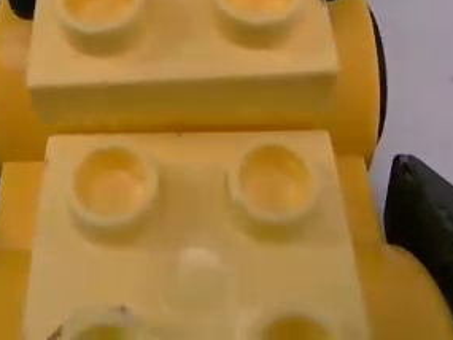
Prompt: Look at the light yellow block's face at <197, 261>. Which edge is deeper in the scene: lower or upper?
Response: Upper.

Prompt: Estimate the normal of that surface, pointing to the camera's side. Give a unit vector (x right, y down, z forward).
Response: (0.02, -0.38, -0.92)

